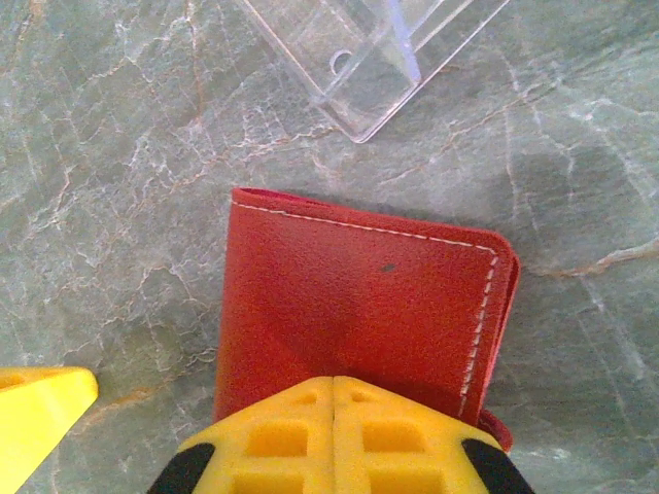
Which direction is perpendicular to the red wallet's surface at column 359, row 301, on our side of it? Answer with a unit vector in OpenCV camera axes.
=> (-0.34, 0.06, -0.94)
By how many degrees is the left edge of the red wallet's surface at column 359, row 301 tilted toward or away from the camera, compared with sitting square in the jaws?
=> away by 19°
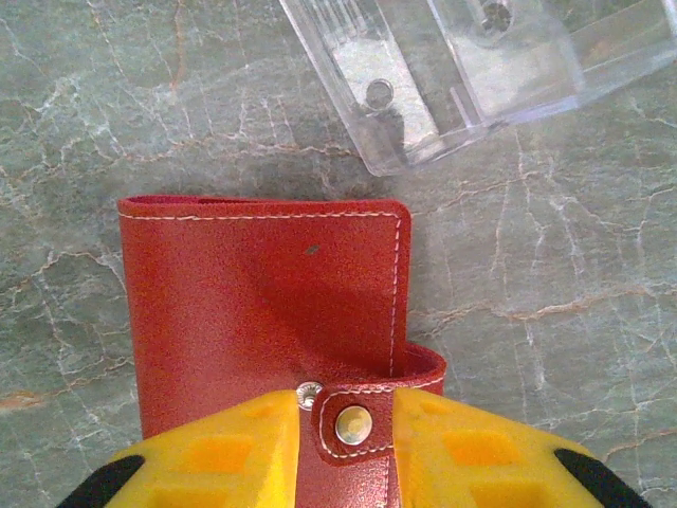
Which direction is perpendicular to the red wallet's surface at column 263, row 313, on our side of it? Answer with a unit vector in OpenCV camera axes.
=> (0.06, 0.26, -0.96)
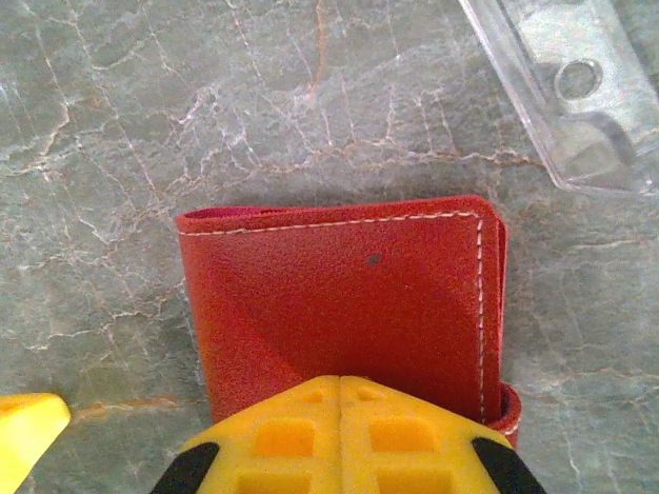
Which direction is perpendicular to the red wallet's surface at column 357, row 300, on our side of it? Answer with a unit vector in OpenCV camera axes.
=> (-0.23, 0.25, -0.94)
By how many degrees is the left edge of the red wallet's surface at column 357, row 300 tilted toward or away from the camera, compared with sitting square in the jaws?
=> away by 12°
